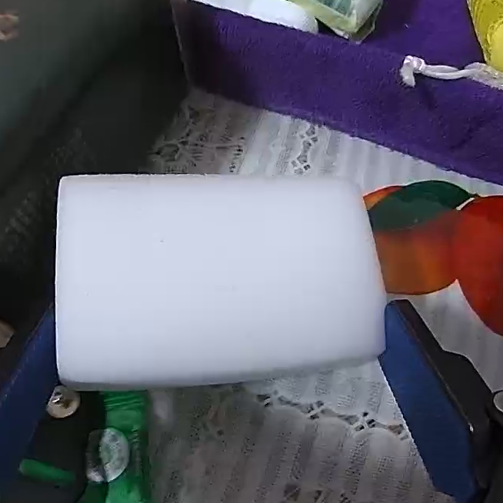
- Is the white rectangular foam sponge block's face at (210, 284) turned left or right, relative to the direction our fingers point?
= Right
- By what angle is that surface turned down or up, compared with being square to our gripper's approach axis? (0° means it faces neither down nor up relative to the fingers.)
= 43 degrees up
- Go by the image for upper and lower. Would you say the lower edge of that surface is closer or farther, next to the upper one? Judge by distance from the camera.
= Closer
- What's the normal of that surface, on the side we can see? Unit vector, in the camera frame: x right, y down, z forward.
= x=0.20, y=-0.33, z=-0.92
